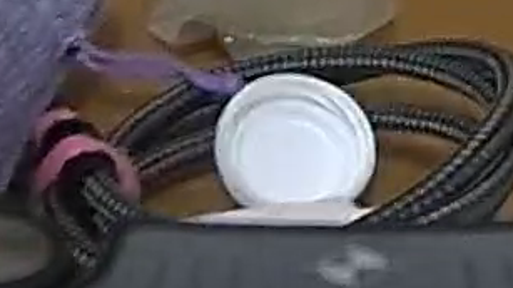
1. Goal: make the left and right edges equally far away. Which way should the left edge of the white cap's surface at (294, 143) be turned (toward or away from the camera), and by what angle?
Turn it 1 degree toward the camera
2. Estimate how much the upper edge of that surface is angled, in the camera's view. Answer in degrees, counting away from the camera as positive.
15
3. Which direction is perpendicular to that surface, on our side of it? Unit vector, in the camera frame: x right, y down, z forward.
[-0.04, -0.26, -0.96]
